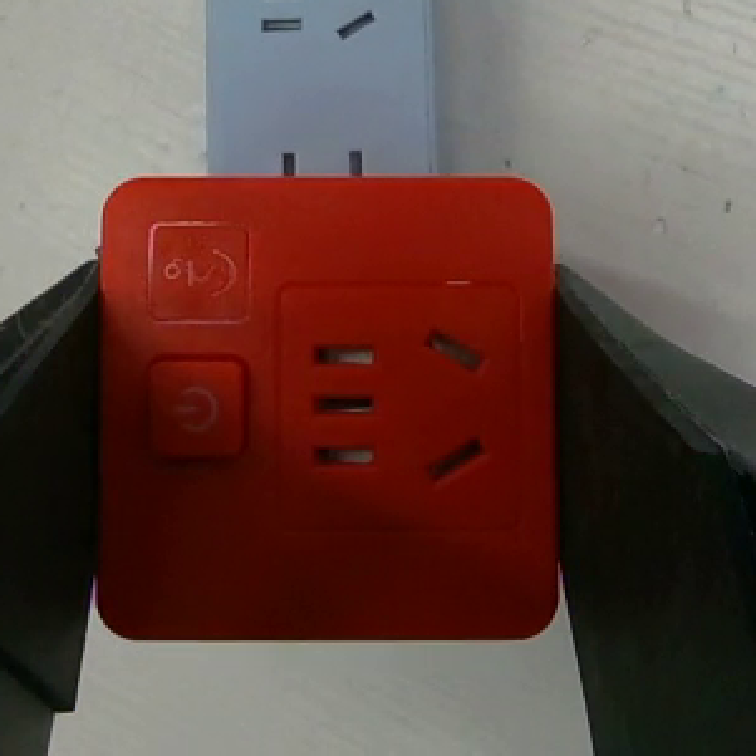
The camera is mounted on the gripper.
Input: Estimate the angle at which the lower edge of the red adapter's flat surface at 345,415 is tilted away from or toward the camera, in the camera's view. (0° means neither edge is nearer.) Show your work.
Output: Normal (right, down, forward): x=0.04, y=0.08, z=-1.00
Result: Away by 6°.
